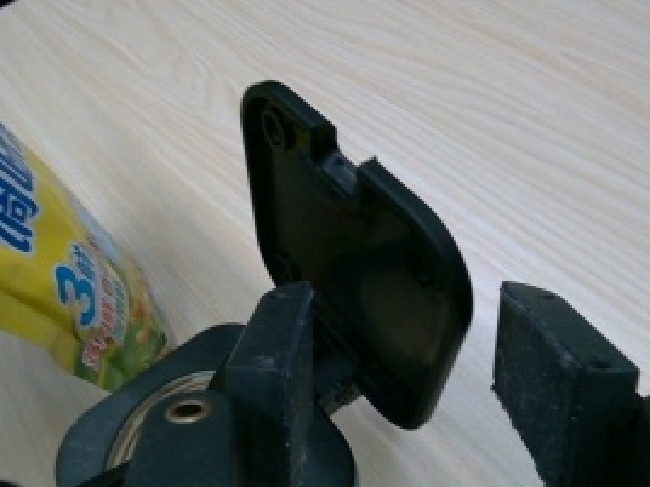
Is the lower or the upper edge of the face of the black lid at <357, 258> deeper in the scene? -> Lower
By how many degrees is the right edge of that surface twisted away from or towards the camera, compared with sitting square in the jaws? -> 53° towards
